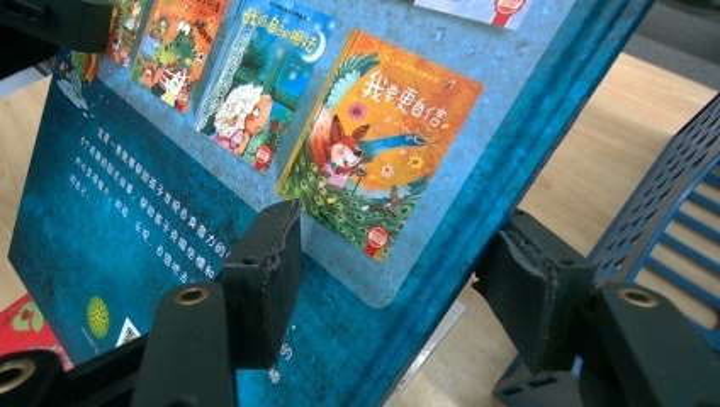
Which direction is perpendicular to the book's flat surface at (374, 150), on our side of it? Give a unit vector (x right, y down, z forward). x=-0.47, y=0.00, z=-0.88
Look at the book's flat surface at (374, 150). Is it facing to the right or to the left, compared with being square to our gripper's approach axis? to the left
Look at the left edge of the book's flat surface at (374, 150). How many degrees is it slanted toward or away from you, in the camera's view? away from me by 26 degrees
